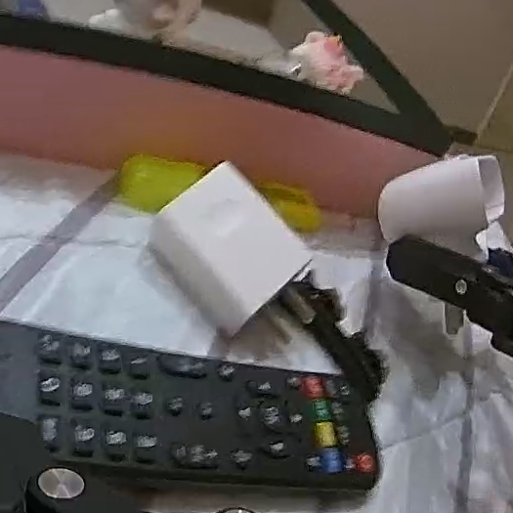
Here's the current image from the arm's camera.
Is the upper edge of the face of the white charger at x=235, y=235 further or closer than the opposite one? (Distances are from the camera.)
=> Further.
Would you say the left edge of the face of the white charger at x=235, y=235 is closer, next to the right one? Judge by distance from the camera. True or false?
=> True.
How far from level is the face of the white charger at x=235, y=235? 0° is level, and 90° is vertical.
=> 22 degrees.
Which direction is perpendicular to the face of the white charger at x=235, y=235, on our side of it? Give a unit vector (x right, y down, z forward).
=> (0.33, -0.44, -0.83)
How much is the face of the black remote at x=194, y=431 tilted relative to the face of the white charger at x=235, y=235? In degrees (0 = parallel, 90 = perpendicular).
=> 26 degrees.
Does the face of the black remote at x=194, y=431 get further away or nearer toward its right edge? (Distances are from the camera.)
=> Further away.
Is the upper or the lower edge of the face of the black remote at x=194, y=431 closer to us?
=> The lower edge.
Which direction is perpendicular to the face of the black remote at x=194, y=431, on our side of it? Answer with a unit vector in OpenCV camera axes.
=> (0.51, -0.69, -0.51)
